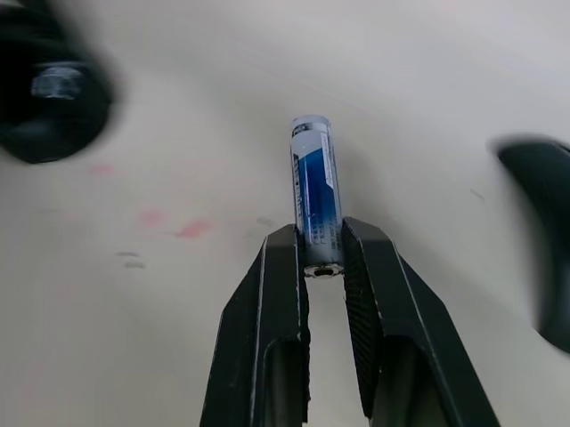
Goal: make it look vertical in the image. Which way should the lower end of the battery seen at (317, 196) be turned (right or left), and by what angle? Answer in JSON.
{"turn": "left", "degrees": 8}
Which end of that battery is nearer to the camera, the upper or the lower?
The lower end
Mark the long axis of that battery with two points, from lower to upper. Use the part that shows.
(327, 276) and (306, 115)
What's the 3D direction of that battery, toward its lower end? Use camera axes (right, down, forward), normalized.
(0.06, 0.84, -0.54)
